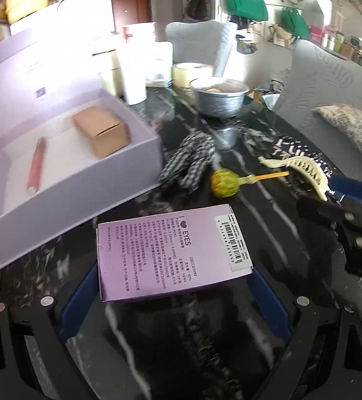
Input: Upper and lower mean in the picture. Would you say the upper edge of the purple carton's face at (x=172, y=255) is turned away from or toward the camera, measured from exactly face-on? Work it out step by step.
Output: Normal (right, down, forward): x=0.05, y=-0.54, z=-0.84
Result: away
